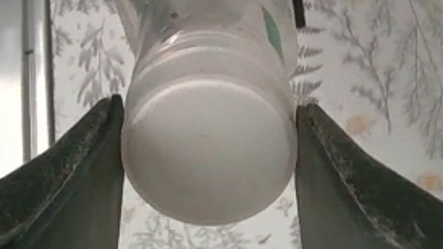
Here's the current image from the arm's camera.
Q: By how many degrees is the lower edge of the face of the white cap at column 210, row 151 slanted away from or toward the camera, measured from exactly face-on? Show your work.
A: Normal (right, down, forward): [0.03, 0.47, -0.88]
Result: away from the camera by 30 degrees
